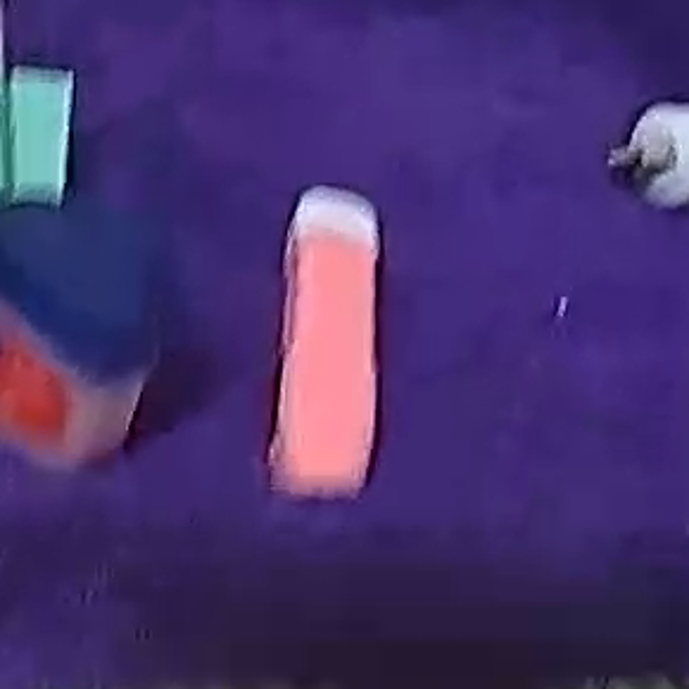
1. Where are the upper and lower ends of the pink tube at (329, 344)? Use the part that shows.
(337, 190) and (318, 499)
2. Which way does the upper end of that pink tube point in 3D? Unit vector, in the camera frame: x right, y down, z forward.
(0.04, -0.67, 0.75)
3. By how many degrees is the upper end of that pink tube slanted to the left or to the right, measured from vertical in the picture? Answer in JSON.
{"direction": "right", "degrees": 4}
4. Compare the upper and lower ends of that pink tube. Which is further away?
Upper
